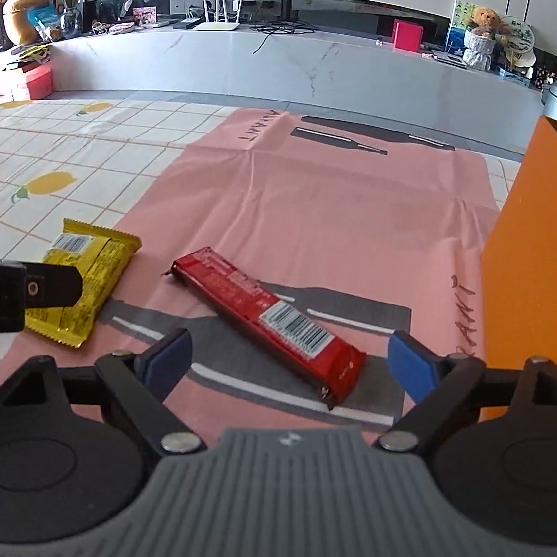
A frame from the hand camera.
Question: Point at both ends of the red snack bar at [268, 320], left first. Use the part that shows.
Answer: [181, 252] and [356, 384]

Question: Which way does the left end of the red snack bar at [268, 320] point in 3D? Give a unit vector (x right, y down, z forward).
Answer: (-0.75, -0.52, 0.42)

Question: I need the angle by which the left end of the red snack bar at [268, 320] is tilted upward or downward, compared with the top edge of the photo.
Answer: 37 degrees upward.

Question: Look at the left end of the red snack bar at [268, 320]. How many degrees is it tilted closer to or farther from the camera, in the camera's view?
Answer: 25 degrees farther from the camera.

